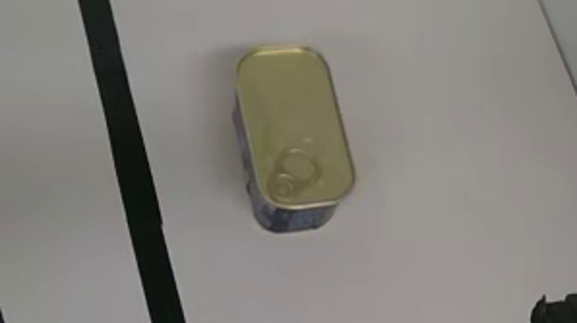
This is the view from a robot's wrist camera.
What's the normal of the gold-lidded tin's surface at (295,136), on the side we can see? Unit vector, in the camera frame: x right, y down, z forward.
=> x=0.13, y=-0.40, z=-0.91
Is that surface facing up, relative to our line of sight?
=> yes
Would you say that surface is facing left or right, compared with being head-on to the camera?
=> right
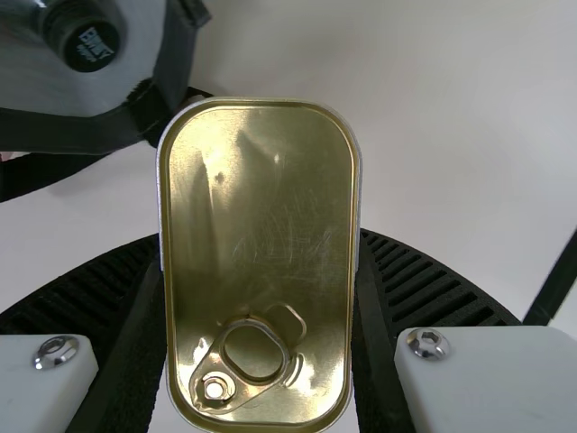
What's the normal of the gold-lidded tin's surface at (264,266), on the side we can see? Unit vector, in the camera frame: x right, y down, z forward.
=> x=0.00, y=0.07, z=-1.00
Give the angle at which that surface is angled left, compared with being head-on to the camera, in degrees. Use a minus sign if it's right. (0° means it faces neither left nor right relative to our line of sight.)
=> 4
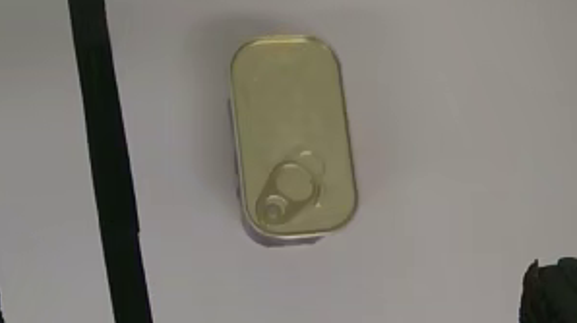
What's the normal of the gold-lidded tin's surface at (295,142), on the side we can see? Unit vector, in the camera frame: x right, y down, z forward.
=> x=0.12, y=-0.23, z=-0.97
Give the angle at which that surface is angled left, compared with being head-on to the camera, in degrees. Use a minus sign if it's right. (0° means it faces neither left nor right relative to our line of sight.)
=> -7
